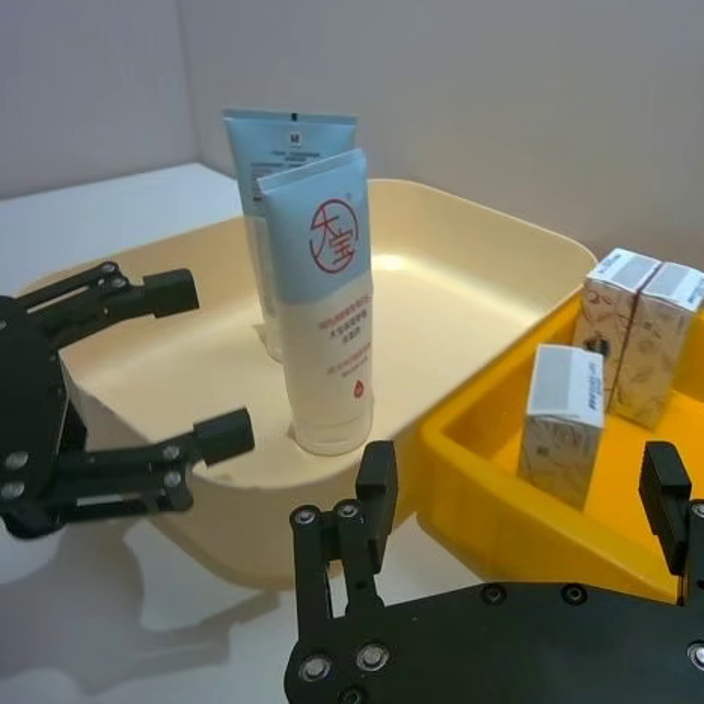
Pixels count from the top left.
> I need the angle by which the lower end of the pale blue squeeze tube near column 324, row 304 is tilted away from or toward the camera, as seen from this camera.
24 degrees away
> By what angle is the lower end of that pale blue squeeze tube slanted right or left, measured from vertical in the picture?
3 degrees right
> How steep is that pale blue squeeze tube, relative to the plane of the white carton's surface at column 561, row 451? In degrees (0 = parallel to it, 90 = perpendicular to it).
6 degrees
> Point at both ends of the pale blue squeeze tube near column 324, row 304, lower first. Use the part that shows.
column 332, row 454 and column 317, row 148
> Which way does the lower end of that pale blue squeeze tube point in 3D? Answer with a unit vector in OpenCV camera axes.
(0.03, 0.89, 0.45)
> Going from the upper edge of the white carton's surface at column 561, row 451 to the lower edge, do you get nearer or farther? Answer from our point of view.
farther
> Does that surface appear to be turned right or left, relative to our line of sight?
left
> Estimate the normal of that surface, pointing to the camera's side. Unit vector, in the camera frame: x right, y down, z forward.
(-0.39, 0.51, -0.77)
